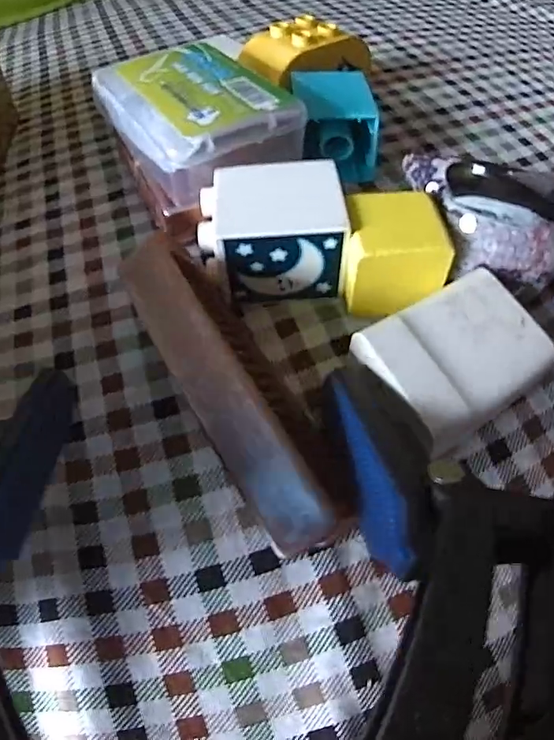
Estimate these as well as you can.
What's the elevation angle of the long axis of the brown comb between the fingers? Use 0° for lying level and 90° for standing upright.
0°

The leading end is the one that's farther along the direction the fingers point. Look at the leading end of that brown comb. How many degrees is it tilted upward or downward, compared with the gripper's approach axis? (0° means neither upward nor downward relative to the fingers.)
Up by 27°

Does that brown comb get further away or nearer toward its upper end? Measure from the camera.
Further away

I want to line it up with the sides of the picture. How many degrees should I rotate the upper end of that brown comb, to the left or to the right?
Turn it right by 33°

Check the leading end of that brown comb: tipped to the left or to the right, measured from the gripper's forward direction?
Left

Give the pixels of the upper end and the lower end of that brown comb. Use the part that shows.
<142, 241> and <334, 538>

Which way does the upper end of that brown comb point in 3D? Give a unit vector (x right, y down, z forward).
x=-0.53, y=-0.74, z=0.41

